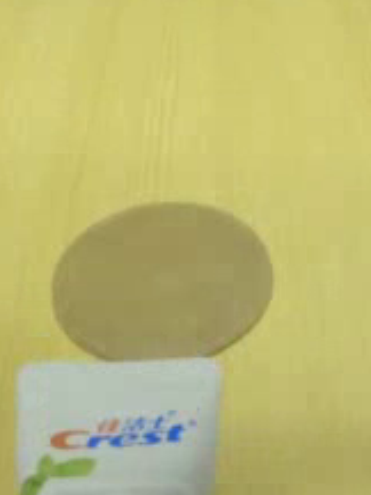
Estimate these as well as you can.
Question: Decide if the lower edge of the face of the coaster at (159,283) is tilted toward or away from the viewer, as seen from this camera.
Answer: toward

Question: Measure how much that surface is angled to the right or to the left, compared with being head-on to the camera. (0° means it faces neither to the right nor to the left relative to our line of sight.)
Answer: 9 degrees left

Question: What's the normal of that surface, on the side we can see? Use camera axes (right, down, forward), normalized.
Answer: [-0.09, -0.66, -0.74]

